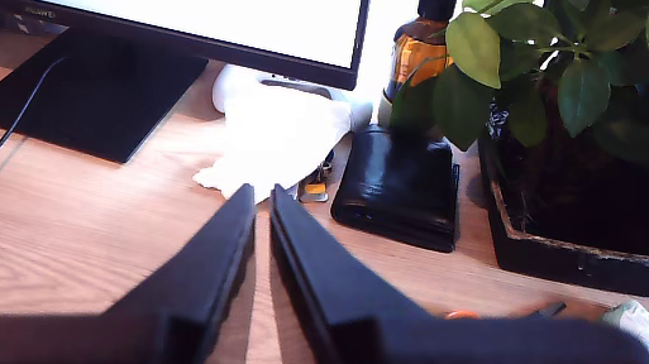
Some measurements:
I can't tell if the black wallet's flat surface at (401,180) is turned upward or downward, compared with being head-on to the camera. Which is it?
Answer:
Upward
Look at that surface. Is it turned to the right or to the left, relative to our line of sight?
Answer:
To the right
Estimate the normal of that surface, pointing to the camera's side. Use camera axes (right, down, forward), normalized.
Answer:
x=0.12, y=-0.69, z=-0.71
